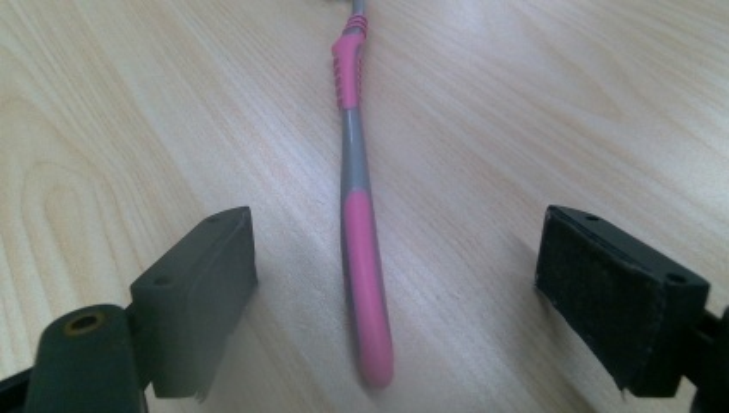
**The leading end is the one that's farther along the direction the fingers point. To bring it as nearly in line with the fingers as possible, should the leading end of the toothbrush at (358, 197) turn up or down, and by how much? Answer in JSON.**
{"turn": "down", "degrees": 42}

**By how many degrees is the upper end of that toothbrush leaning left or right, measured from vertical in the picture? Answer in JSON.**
{"direction": "left", "degrees": 5}

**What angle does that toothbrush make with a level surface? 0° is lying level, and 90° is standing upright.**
1°

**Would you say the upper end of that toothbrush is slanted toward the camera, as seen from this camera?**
no

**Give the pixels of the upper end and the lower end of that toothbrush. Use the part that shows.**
(339, 2) and (376, 388)

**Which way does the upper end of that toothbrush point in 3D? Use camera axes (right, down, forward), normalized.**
x=-0.09, y=-0.86, z=0.50

